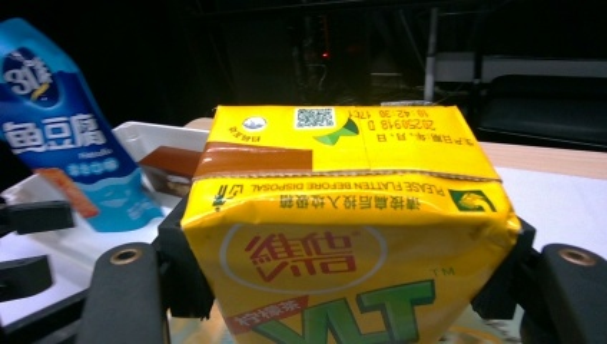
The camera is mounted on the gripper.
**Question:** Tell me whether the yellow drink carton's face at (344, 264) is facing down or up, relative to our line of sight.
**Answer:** down

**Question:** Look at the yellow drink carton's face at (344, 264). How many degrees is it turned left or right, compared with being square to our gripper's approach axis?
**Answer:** 1° left

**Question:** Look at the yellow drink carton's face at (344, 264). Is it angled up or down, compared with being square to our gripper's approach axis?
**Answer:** down

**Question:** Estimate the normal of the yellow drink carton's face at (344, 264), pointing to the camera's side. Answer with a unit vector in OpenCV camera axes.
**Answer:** x=-0.02, y=0.61, z=-0.79

